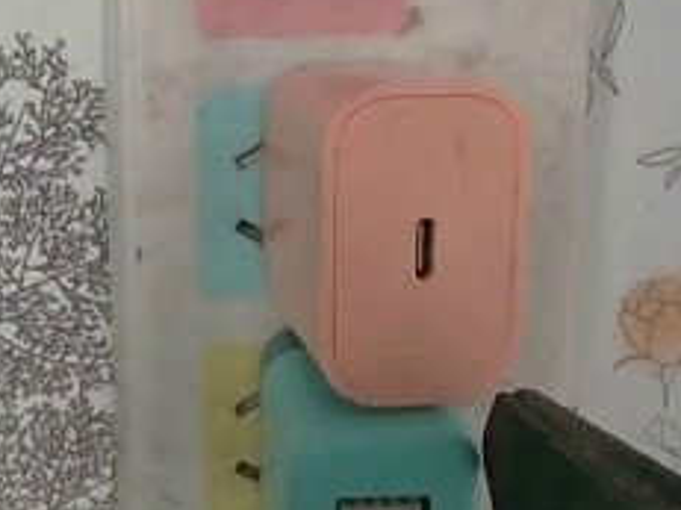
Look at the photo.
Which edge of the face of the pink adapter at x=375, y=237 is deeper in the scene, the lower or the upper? Lower.
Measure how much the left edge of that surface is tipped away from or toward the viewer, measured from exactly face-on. Toward by 16 degrees.
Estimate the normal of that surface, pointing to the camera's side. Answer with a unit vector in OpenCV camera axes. x=0.24, y=0.22, z=-0.95
